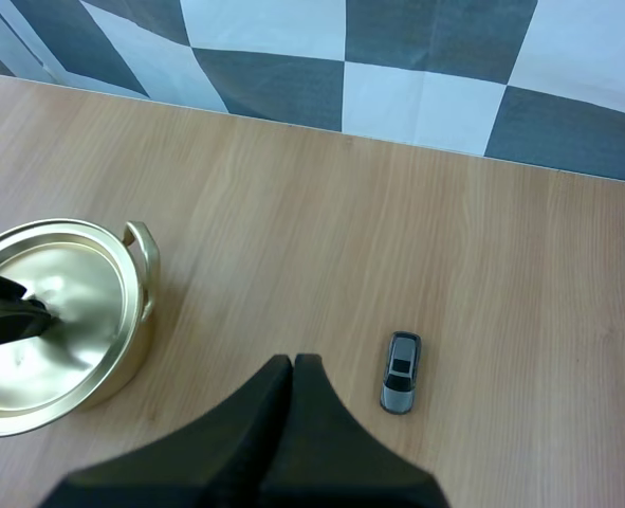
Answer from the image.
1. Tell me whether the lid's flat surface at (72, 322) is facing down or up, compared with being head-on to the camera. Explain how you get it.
Normal (right, down, forward): [-0.05, -0.42, -0.91]
Result: up
